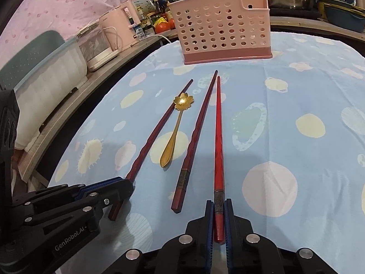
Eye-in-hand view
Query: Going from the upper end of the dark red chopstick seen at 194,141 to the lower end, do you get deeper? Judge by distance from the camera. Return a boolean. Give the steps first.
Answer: Ends: lower 175,212; upper 216,70
Axis, upper to lower (right, down, forward): x=-0.26, y=0.73, z=-0.63
Result: false
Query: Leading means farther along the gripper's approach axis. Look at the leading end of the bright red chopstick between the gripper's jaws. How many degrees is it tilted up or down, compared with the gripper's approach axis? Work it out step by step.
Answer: Ends: upper 218,76; lower 219,243
Axis, lower to upper (right, down, forward): x=0.14, y=-0.69, z=0.72
Fingers: x=0.21, y=-0.11, z=0.97
Result: 37 degrees up
